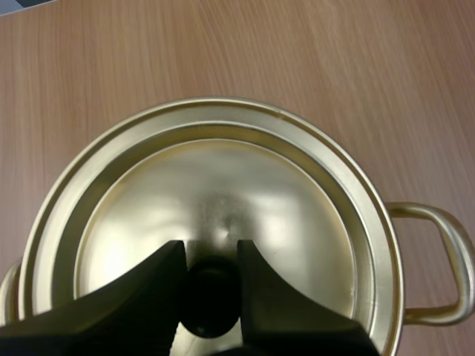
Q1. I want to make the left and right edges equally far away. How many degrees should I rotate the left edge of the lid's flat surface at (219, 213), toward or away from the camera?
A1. Turn it 7 degrees toward the camera

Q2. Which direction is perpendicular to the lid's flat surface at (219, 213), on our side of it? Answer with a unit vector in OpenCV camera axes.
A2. x=-0.05, y=-0.15, z=-0.99

